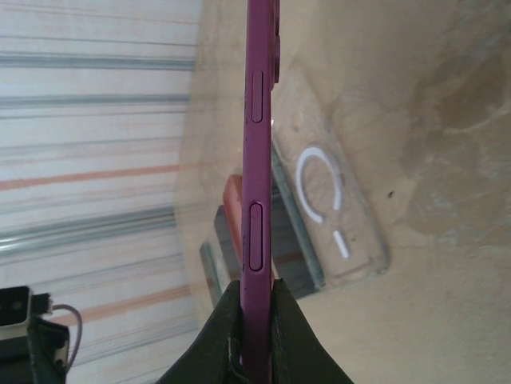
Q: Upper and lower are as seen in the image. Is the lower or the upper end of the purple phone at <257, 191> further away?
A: Upper.
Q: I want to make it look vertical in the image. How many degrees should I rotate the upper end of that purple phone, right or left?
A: Turn it 1 degree left.
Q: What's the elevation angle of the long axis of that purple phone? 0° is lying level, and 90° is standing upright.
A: 14 degrees.
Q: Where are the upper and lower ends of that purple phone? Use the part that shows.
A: <261, 0> and <253, 383>
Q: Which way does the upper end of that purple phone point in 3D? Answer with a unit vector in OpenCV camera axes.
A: x=0.02, y=-0.97, z=0.25
